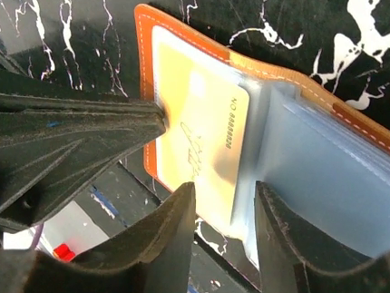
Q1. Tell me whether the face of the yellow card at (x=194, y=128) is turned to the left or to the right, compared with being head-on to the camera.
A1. To the left

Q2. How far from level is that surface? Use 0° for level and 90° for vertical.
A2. 7°

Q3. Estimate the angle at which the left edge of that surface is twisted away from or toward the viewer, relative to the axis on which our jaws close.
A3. Away from the viewer by 45°

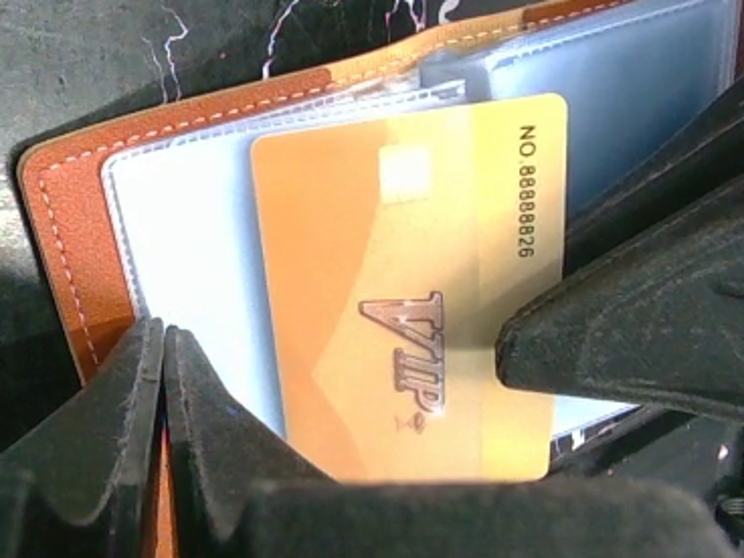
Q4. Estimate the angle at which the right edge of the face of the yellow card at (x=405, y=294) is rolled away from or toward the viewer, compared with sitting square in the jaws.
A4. Toward the viewer by 7°

